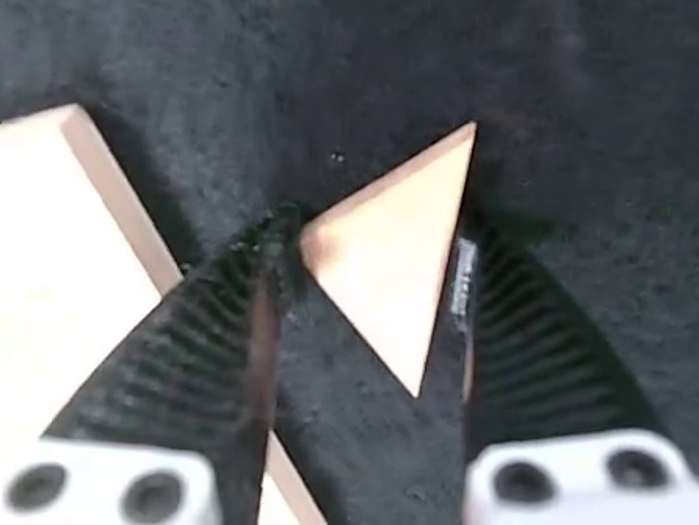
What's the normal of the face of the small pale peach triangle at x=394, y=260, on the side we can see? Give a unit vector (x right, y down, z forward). x=-0.15, y=0.60, z=-0.79
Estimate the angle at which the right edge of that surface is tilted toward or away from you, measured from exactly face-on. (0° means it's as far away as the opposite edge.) toward me by 7 degrees
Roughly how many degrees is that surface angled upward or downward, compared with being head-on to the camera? downward by 37 degrees
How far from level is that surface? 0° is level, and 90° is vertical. 3 degrees
